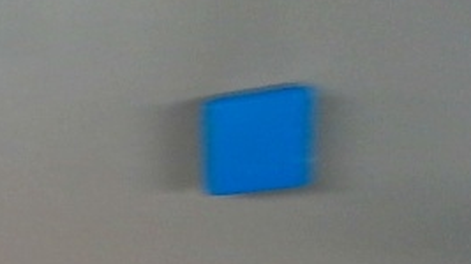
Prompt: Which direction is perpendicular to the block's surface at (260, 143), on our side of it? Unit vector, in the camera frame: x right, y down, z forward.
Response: (-0.02, 0.10, -0.99)

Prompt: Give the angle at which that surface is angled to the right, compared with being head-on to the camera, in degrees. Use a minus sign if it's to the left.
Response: 0

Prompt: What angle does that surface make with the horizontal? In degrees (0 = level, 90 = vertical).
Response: 2°.

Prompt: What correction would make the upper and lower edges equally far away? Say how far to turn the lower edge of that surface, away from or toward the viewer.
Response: Turn it toward the viewer by 7°.

